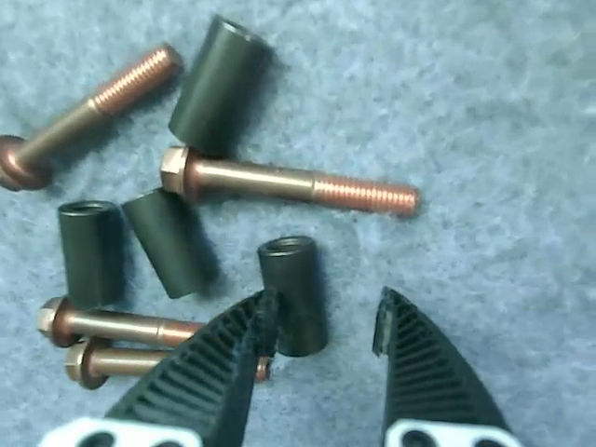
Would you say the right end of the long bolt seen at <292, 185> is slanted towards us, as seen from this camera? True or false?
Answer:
True
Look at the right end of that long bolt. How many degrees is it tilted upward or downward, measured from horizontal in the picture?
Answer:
8° down
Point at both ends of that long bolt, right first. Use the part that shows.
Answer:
<420, 203> and <161, 167>
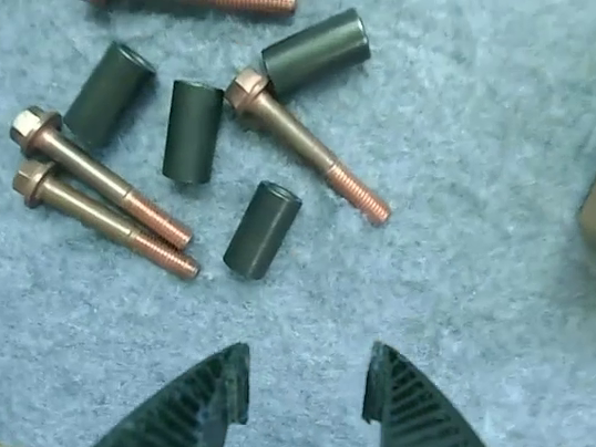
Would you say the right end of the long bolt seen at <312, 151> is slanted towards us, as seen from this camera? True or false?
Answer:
False
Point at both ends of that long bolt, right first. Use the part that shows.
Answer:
<386, 220> and <235, 79>
